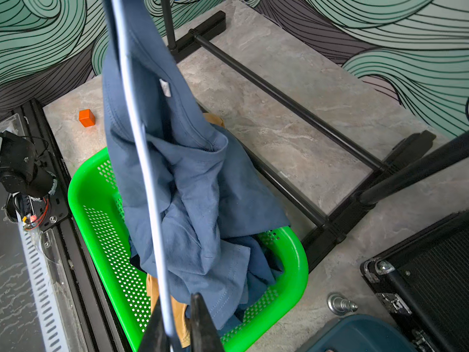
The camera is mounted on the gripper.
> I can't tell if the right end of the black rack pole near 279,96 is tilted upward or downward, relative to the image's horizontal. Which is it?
Down.
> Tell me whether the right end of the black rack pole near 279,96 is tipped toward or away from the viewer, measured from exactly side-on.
Toward.
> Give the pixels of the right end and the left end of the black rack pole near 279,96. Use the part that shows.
384,170 and 189,32
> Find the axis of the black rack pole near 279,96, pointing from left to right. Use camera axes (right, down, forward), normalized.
x=0.69, y=0.68, z=-0.26
